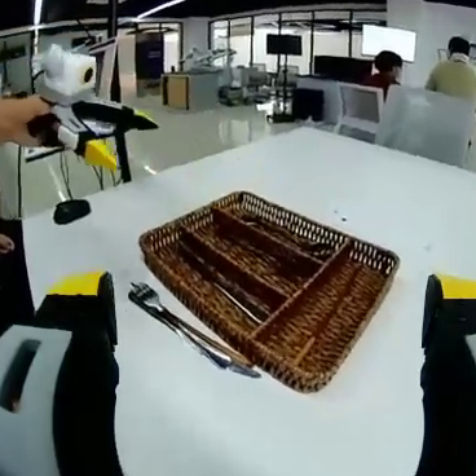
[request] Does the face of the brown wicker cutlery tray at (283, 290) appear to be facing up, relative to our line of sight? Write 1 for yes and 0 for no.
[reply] 1
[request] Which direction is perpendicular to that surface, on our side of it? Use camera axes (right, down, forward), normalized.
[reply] (-0.03, -0.78, -0.63)
